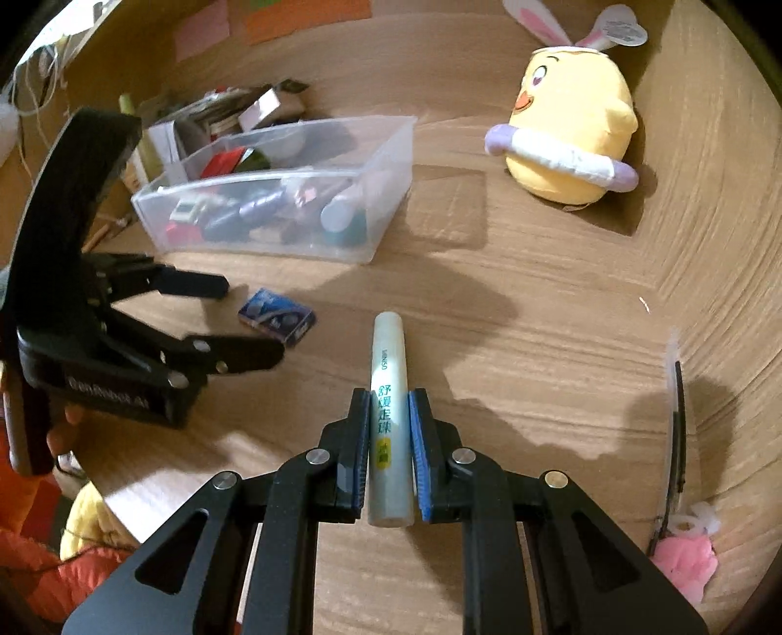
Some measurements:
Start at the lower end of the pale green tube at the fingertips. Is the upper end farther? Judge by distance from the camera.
yes
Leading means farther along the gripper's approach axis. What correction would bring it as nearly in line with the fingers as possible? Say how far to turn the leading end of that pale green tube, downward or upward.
turn it down by 28 degrees
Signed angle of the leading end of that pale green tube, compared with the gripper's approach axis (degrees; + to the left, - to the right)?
0
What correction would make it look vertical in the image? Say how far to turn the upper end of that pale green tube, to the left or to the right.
0 degrees
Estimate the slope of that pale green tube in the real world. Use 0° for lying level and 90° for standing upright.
8 degrees
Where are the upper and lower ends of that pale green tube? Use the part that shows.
(388, 311) and (390, 528)
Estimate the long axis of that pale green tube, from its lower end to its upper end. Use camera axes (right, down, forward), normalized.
(-0.01, -0.66, 0.75)
